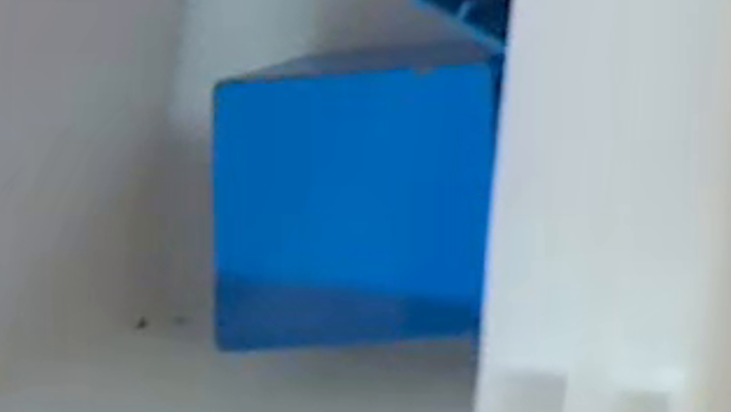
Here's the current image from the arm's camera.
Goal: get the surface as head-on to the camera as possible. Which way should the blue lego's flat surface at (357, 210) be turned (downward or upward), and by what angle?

Turn it upward by 17°.

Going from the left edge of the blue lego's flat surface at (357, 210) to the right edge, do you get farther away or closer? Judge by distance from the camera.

Closer.

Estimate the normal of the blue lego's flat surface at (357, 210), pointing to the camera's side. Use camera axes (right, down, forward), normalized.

[-0.59, 0.23, -0.77]

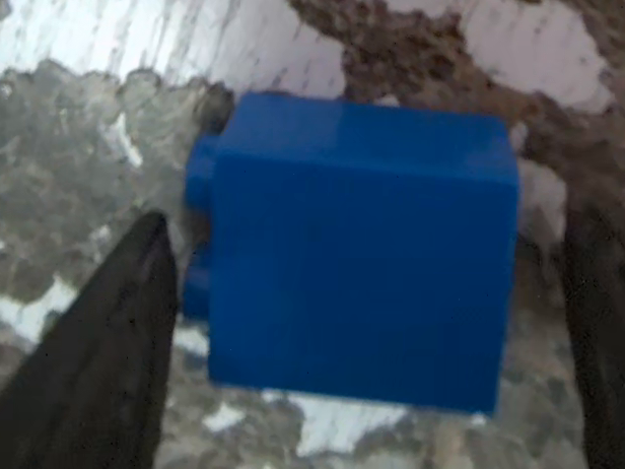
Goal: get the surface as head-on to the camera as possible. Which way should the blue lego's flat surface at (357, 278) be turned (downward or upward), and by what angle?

Turn it upward by 38°.

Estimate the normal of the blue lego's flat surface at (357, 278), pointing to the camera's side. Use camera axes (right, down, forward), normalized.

[-0.11, 0.58, -0.81]

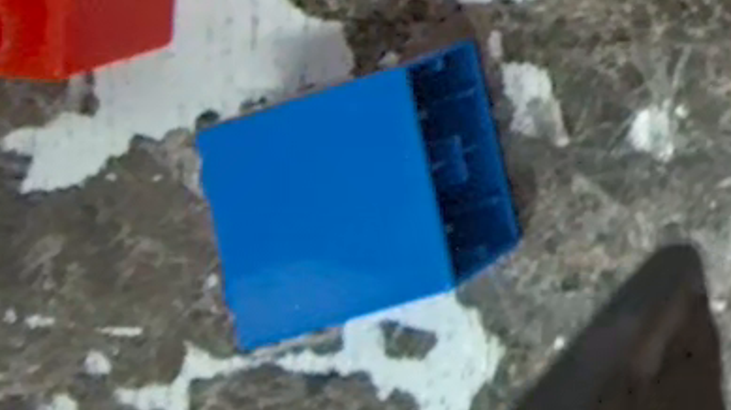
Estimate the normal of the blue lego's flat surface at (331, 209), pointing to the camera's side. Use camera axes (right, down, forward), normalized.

[-0.64, 0.29, -0.71]

